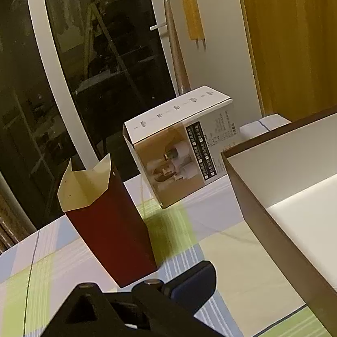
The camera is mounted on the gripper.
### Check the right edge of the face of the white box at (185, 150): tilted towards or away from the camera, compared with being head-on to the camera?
away

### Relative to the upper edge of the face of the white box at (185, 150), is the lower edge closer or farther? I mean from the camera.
farther

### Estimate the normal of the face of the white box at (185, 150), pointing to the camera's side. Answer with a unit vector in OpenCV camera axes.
[0.26, 0.36, -0.89]

